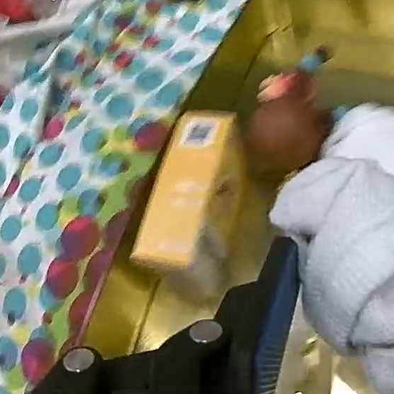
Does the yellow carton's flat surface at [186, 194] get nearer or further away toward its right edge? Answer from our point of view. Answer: Nearer
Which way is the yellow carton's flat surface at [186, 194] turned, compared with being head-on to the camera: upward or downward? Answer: Upward
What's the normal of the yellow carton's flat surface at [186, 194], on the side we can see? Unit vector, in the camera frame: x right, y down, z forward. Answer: x=-0.28, y=-0.49, z=-0.83
